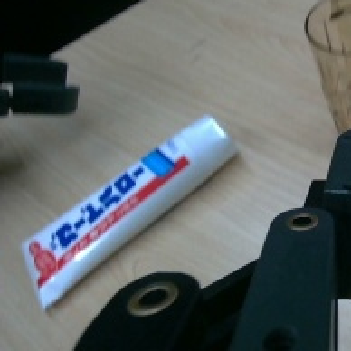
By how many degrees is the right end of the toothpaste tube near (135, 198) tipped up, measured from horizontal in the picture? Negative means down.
37

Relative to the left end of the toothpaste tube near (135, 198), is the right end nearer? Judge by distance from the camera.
yes

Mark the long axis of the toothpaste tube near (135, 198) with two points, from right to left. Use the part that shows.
(223, 131) and (17, 287)

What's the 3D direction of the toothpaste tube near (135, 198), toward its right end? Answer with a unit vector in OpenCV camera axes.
(0.75, -0.64, -0.17)

